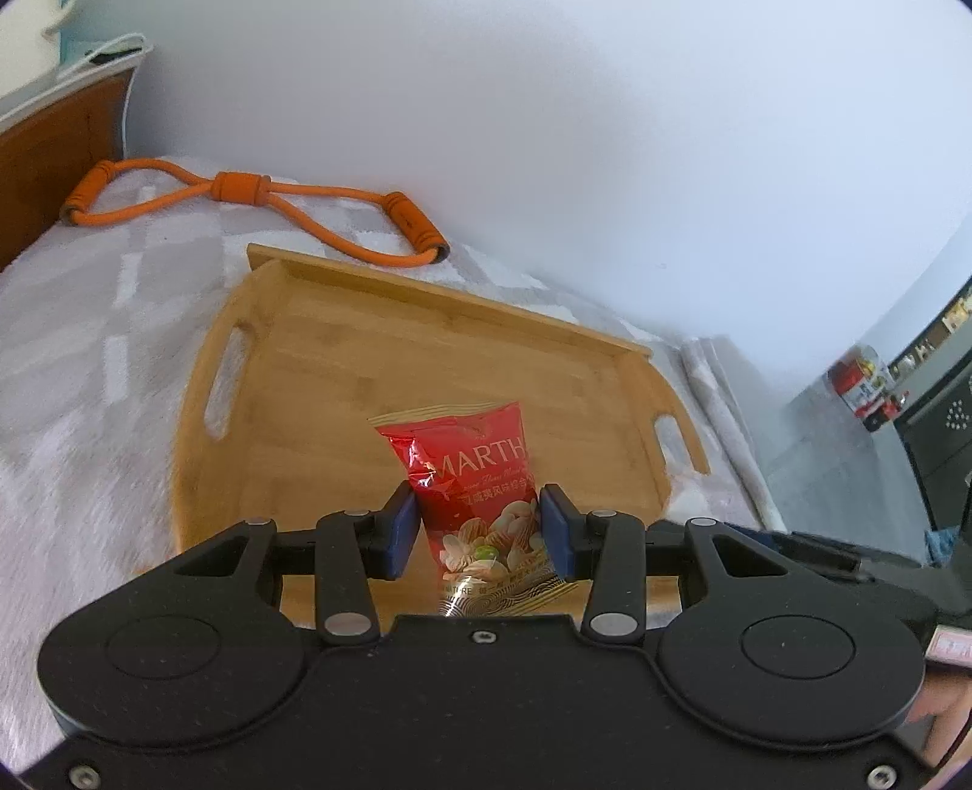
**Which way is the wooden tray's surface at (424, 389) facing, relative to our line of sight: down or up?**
Up

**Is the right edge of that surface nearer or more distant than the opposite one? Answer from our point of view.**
More distant

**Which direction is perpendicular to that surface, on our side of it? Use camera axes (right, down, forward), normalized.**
(0.41, -0.58, -0.71)

